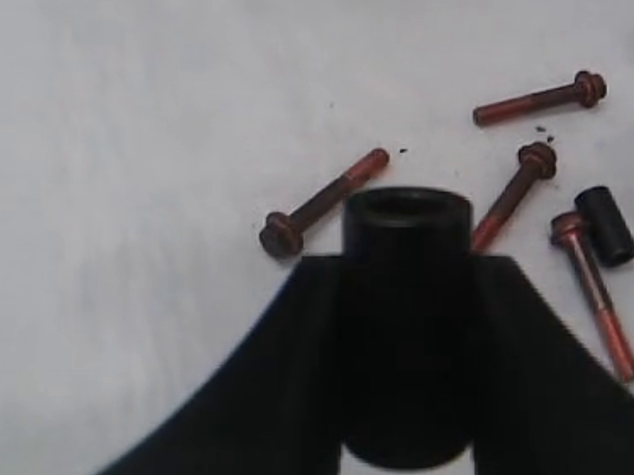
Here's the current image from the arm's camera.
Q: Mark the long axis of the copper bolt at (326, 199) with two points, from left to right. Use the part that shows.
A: (265, 250) and (385, 151)
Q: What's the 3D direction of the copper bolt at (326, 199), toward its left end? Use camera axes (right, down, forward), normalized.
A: (-0.65, 0.54, -0.53)
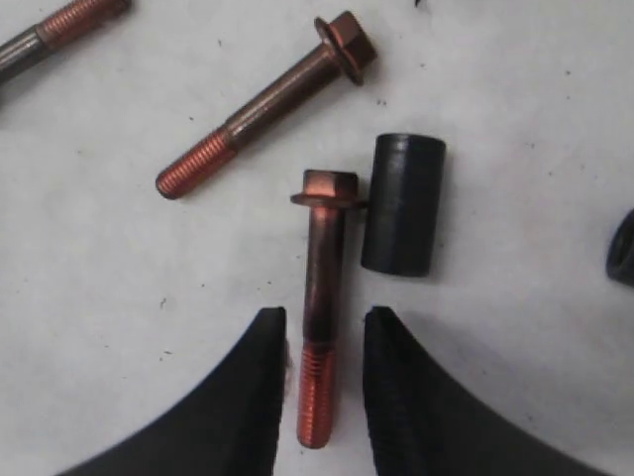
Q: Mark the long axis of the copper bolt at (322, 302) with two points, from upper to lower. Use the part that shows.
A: (330, 171) and (312, 448)
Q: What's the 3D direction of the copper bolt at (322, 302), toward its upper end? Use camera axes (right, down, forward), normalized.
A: (0.06, -0.99, -0.15)
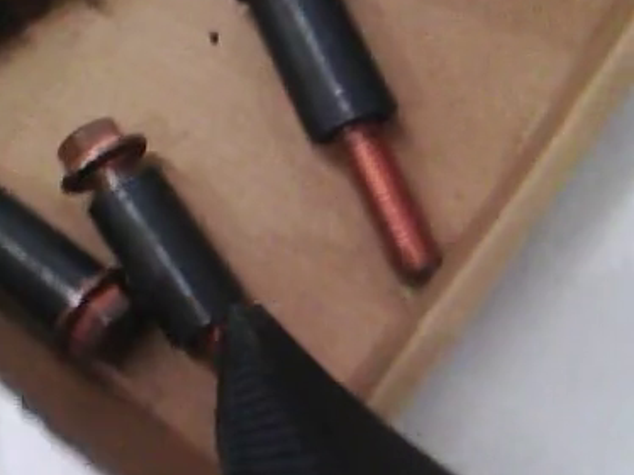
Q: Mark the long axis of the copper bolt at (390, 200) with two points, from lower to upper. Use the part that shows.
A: (426, 281) and (356, 123)
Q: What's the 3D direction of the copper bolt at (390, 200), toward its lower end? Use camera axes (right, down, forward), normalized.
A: (0.37, 0.93, 0.06)
